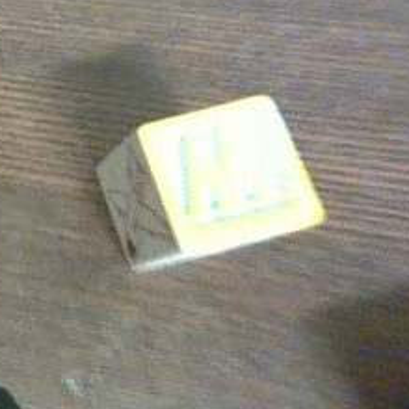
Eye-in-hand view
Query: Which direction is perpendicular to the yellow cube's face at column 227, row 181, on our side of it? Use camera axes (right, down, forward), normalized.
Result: (0.40, -0.17, -0.90)
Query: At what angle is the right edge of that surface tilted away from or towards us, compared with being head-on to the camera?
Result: 26° away from us.
